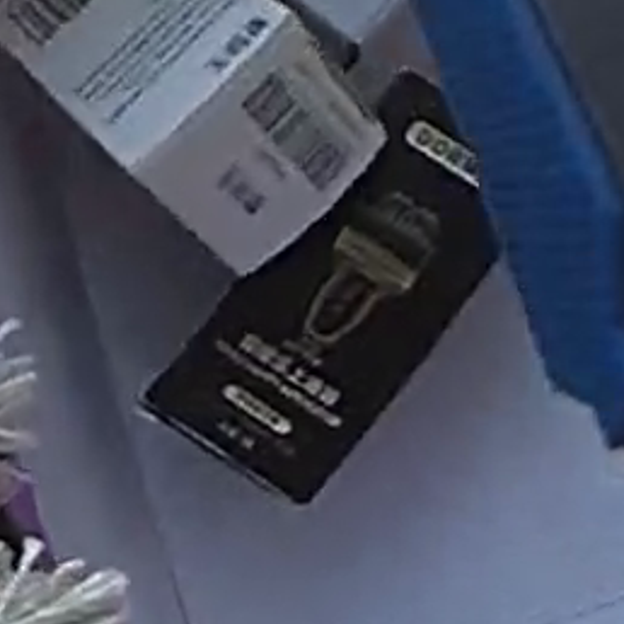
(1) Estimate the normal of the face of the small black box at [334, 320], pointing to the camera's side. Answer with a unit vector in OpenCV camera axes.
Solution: [0.01, -0.01, -1.00]
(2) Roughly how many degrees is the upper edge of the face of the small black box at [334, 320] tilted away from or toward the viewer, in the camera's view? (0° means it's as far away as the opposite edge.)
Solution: 0 deg.
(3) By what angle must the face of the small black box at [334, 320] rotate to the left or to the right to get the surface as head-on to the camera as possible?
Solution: Turn it 1 deg left.
